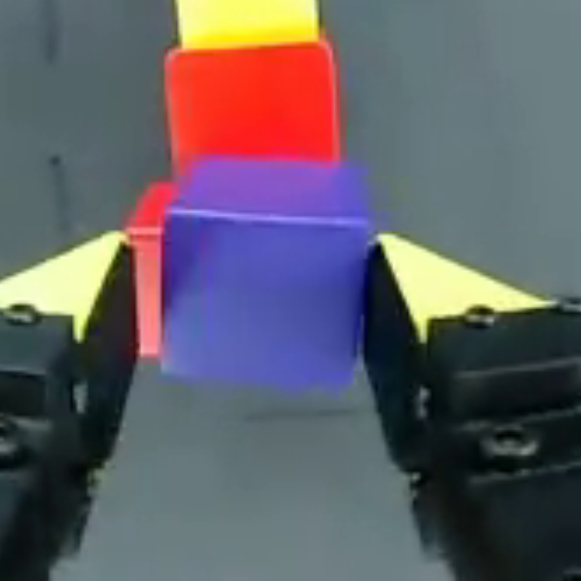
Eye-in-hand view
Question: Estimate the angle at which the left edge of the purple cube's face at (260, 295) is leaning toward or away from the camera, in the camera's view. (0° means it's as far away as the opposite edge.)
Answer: 3 degrees away

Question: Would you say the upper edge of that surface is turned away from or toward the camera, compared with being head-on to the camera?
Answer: toward

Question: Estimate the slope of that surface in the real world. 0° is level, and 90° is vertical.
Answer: 6 degrees

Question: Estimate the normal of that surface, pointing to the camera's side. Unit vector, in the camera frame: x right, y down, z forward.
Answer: (0.00, 0.52, -0.85)

